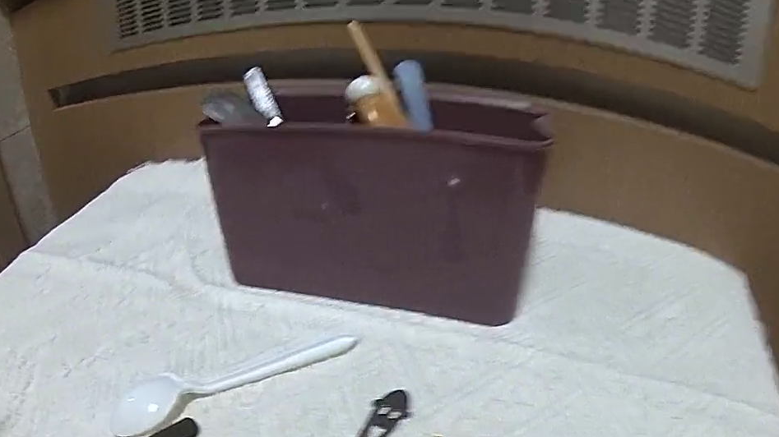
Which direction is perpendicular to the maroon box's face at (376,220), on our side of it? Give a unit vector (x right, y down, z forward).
[-0.29, 0.43, -0.85]

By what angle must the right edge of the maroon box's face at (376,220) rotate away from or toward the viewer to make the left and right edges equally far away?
Turn it 20° away from the viewer

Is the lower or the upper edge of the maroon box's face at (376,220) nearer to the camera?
Upper

